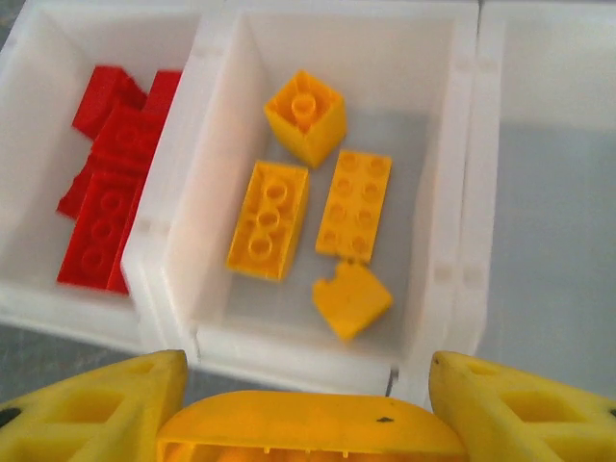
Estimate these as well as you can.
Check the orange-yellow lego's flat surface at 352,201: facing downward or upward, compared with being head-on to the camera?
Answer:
Up.
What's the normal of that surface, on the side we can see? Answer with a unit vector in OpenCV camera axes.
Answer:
(-0.13, -0.27, -0.95)
